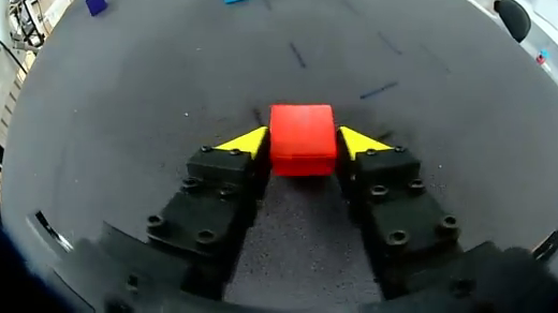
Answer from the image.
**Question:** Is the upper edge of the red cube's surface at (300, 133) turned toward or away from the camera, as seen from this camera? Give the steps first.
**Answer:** Normal (right, down, forward): (-0.06, -0.34, -0.94)
Result: away

